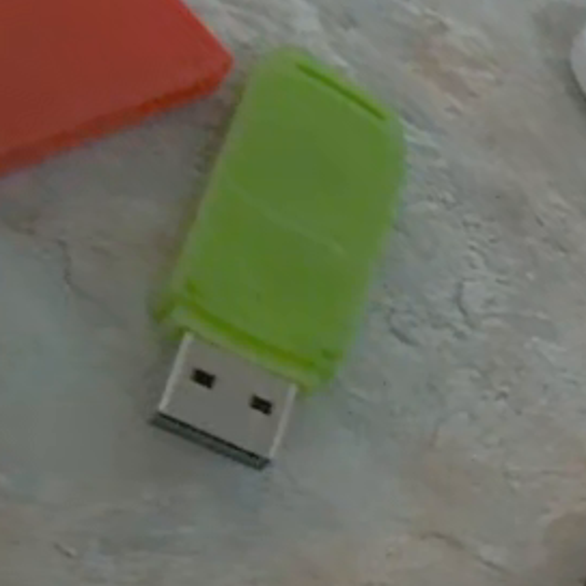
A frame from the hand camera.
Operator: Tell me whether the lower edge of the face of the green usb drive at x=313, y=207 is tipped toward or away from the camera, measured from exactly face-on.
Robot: toward
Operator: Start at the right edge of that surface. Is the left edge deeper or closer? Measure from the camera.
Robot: closer
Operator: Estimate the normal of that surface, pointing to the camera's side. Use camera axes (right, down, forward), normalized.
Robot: [0.37, -0.40, -0.84]
